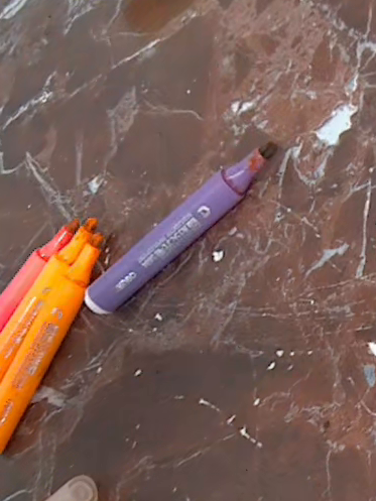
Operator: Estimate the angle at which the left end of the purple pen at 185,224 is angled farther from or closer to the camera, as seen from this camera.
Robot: farther by 30 deg
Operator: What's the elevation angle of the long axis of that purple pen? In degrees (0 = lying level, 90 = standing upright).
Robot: 1 deg
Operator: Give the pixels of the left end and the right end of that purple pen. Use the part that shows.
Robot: 90,309 and 275,145
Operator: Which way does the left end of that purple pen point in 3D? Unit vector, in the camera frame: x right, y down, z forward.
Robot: x=-0.65, y=0.56, z=0.51
